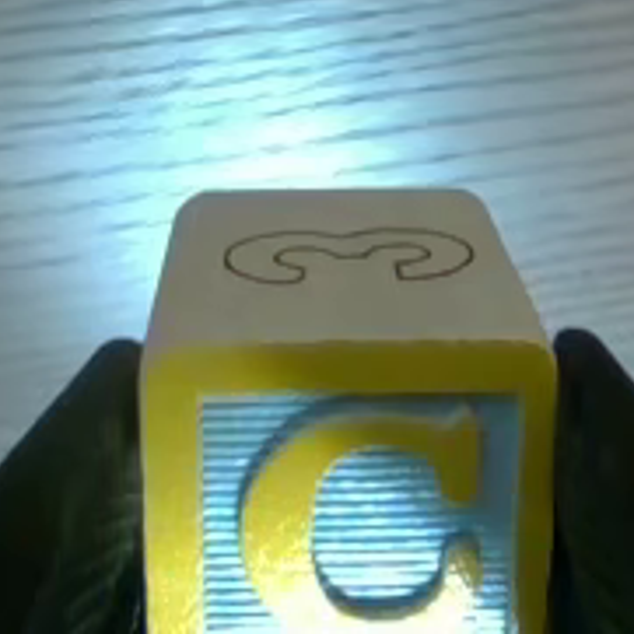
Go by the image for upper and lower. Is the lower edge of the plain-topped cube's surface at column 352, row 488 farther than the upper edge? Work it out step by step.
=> Normal (right, down, forward): [0.05, 0.38, -0.92]
Result: yes
